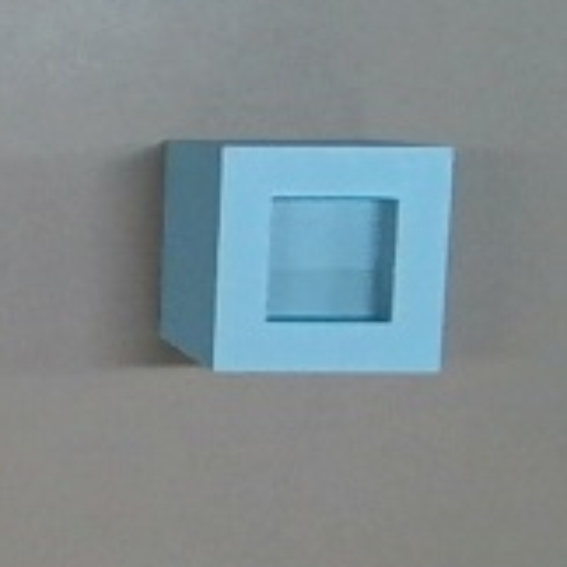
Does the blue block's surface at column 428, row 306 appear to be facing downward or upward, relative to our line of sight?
down
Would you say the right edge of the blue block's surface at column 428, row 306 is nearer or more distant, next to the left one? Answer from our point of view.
more distant
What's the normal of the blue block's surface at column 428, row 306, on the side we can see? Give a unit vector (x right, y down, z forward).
x=0.37, y=0.11, z=-0.92
